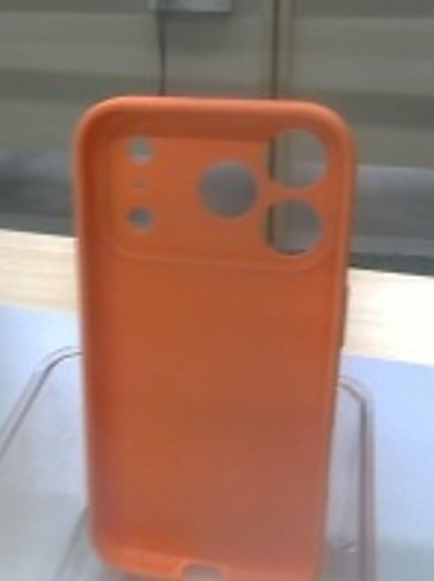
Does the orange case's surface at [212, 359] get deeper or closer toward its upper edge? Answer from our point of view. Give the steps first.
Normal (right, down, forward): (-0.14, 0.34, -0.93)
Result: closer
